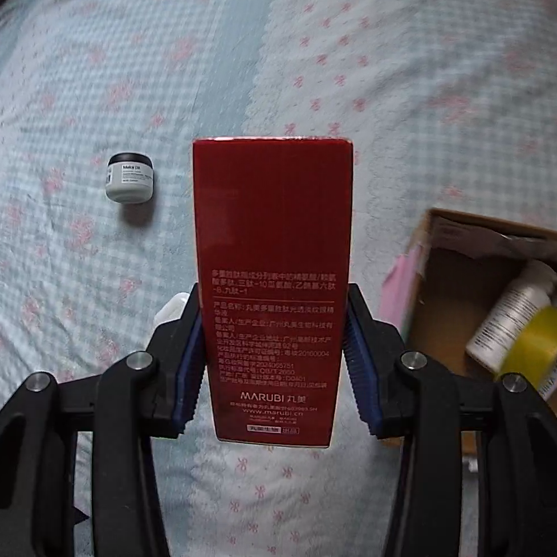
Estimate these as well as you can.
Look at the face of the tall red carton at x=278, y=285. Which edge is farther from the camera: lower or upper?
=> lower
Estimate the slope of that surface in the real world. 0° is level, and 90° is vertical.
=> 23°
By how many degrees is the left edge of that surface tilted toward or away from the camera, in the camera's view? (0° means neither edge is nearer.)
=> away by 4°
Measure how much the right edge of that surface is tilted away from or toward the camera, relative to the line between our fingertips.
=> toward by 5°
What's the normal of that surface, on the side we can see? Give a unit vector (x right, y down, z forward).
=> [-0.07, 0.35, -0.93]
